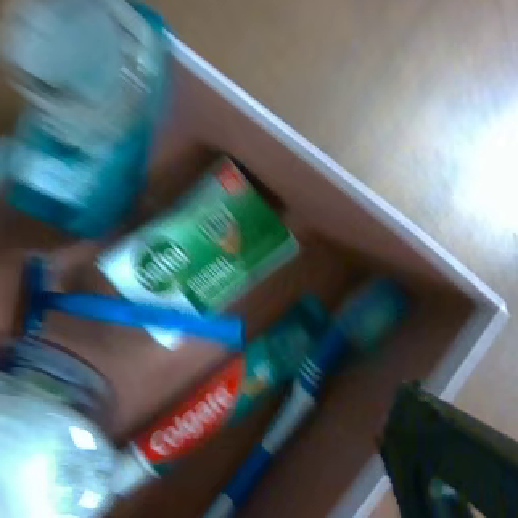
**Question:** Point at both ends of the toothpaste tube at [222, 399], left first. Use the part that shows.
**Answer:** [112, 486] and [329, 314]

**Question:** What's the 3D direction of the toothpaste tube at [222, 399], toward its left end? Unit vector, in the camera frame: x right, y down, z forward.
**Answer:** x=-0.76, y=0.59, z=-0.28

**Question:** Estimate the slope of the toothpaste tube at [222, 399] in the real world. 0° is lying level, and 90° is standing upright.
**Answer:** 5°

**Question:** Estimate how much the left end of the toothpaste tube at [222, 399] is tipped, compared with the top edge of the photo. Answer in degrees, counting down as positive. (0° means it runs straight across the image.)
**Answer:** 38

